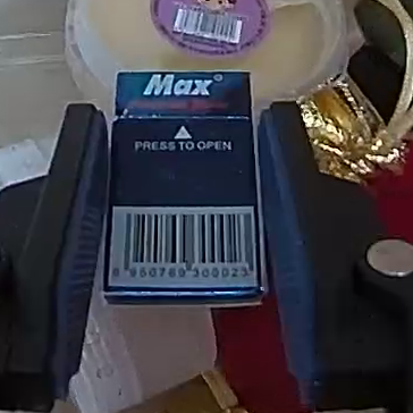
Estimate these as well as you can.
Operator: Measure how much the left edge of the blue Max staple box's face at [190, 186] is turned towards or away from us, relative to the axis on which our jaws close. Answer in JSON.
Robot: {"direction": "away", "degrees": 2}
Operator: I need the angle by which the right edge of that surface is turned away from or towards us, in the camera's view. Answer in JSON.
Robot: {"direction": "towards", "degrees": 1}
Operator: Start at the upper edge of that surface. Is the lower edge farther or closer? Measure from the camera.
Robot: closer
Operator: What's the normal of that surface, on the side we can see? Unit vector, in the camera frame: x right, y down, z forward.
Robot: [0.00, -0.46, -0.89]
